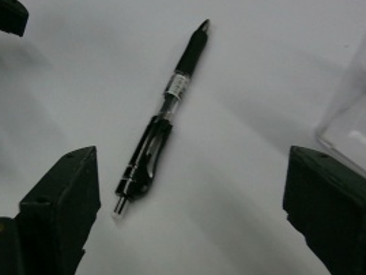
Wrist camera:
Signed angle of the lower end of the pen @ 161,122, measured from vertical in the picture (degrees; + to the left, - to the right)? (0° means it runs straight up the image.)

24

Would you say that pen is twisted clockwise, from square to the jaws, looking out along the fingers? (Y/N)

Y

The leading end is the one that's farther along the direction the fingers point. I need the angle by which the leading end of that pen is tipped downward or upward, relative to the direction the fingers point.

Up by 46°

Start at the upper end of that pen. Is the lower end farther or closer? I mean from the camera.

Closer

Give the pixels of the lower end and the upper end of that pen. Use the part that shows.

118,219 and 207,20

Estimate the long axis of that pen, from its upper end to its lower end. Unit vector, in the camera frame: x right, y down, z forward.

[-0.33, 0.83, -0.46]

